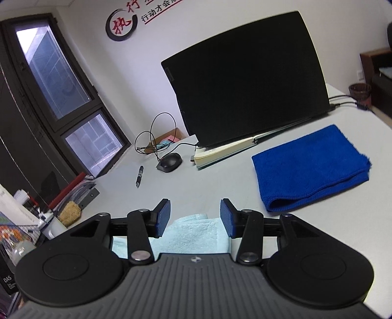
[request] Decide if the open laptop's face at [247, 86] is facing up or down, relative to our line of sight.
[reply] Down.
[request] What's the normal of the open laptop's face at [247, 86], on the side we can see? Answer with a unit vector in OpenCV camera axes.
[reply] (-0.23, 0.52, -0.82)
